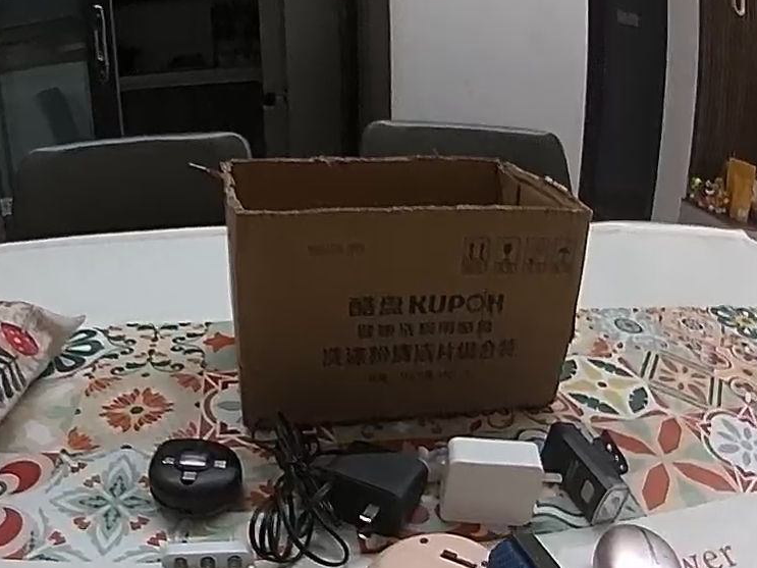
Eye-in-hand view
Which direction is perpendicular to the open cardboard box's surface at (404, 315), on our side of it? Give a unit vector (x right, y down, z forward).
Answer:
x=0.23, y=0.40, z=-0.89
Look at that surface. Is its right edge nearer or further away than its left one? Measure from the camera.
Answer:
further away
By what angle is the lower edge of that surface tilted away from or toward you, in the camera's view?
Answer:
27° away
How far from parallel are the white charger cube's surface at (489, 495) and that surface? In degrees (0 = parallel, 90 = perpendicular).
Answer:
15°
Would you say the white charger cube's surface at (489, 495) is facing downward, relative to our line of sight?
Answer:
yes
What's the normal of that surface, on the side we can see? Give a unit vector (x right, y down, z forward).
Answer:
x=-0.02, y=0.36, z=-0.93
